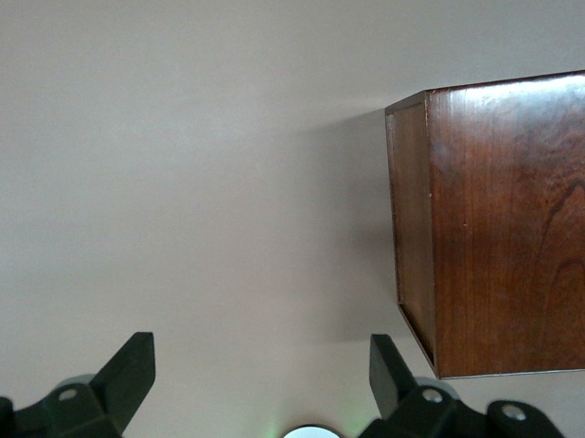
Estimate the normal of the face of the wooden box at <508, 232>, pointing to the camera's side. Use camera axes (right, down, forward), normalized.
[-0.05, 0.20, -0.98]
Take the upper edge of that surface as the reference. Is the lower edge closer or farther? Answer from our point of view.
Farther.
